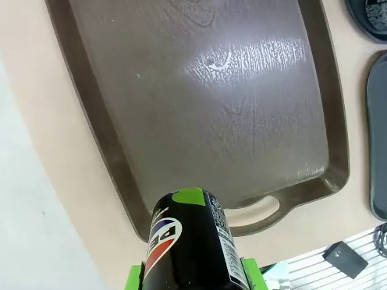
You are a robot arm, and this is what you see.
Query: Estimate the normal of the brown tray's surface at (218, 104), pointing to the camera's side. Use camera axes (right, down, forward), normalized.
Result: [0.06, 0.28, -0.96]
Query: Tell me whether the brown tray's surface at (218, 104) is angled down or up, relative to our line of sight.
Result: Down
